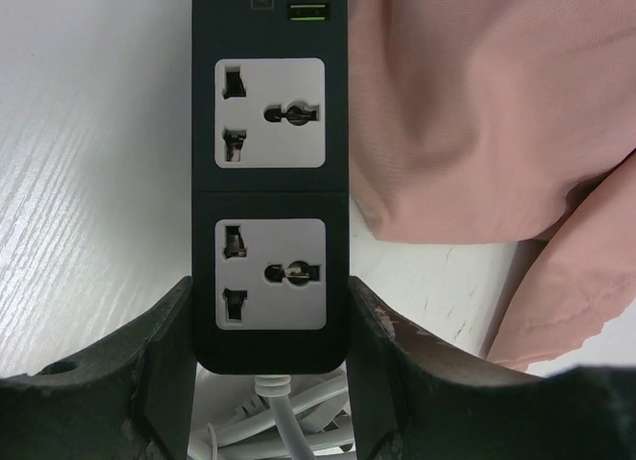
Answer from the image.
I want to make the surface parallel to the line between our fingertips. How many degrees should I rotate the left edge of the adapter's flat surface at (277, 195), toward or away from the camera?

turn it 1 degree toward the camera

